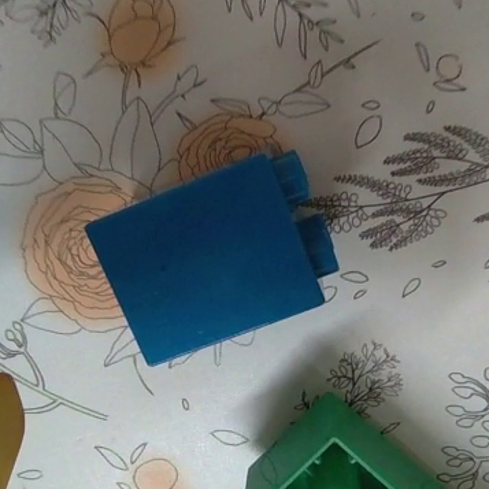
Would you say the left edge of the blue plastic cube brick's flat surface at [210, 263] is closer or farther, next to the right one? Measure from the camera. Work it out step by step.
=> Normal (right, down, forward): [-0.10, 0.23, -0.97]
Result: Farther.
